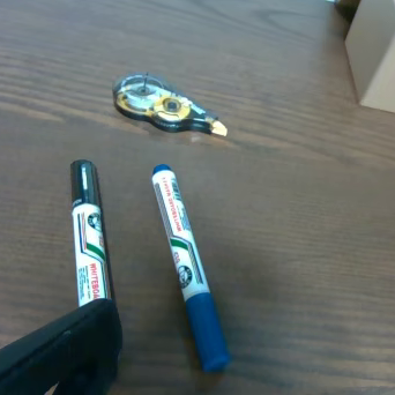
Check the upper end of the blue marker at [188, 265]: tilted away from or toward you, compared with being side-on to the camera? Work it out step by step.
Ends: upper [161, 164]; lower [217, 371]
Axis, lower to upper (right, down, forward): (-0.25, -0.79, 0.56)
Result: away
